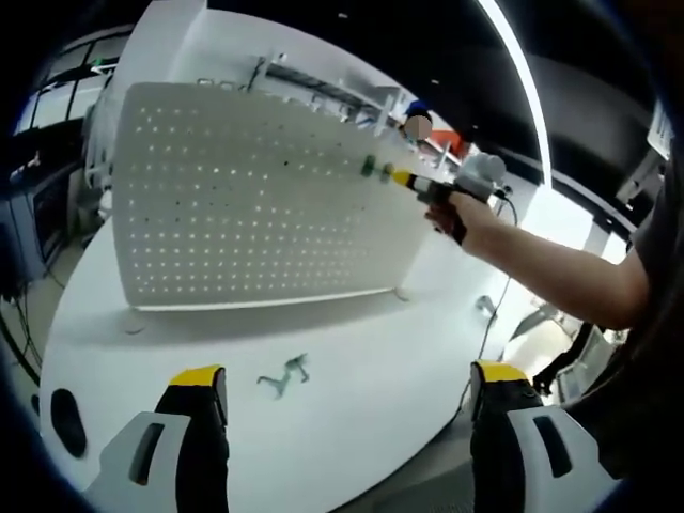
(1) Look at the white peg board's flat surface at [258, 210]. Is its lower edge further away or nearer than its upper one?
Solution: Further away
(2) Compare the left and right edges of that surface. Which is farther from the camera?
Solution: The right edge
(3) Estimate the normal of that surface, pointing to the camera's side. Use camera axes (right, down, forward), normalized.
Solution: x=0.51, y=0.52, z=-0.68
